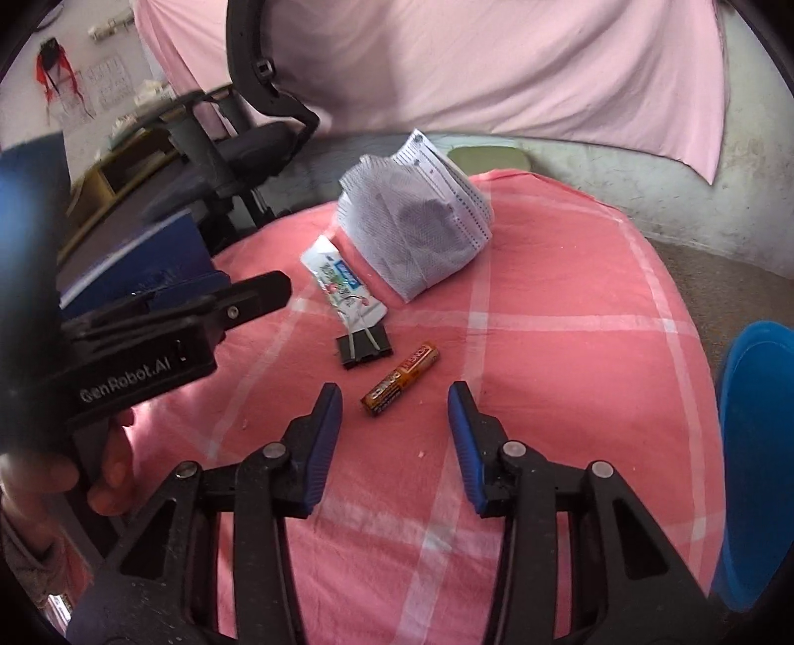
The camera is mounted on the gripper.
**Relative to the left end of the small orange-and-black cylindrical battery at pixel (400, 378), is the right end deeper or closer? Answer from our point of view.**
Deeper.

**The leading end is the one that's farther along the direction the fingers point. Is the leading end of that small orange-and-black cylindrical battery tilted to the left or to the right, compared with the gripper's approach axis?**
To the right.

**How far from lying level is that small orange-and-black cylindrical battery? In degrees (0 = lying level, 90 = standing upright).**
0°.

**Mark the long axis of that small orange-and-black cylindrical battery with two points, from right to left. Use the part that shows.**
(435, 346) and (366, 410)

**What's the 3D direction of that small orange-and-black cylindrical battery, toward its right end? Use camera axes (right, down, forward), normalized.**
[0.72, -0.61, 0.34]

